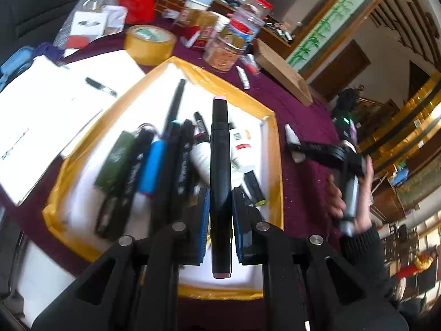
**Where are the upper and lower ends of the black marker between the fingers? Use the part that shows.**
(219, 97) and (222, 278)

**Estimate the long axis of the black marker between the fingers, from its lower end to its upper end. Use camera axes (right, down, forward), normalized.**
x=-0.02, y=-0.95, z=0.32

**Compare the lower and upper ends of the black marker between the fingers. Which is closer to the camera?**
lower

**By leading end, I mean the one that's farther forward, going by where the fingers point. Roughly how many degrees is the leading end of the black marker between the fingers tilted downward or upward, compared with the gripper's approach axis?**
50 deg up

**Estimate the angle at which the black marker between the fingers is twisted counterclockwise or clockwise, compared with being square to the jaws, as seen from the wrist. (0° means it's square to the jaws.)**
1 deg CCW

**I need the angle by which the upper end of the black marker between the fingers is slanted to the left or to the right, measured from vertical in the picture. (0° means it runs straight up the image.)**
1 deg left

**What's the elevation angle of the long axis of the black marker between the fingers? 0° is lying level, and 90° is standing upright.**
11 deg

